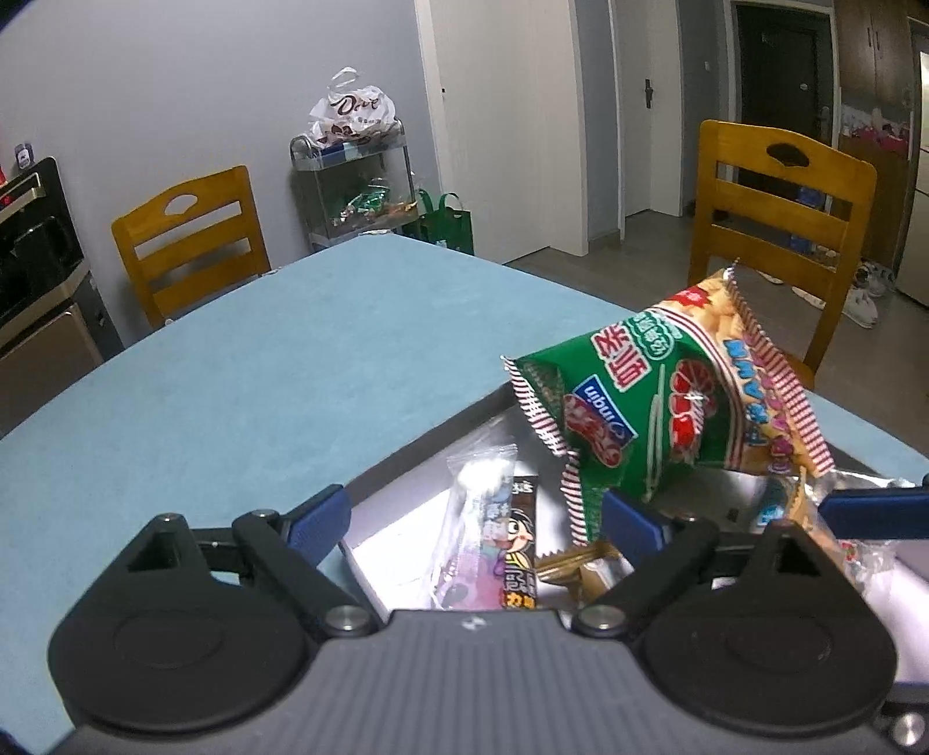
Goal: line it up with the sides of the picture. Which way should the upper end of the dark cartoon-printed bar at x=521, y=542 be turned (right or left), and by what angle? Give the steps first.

Ends: upper x=523, y=474; lower x=517, y=608
Result: turn it 3 degrees left

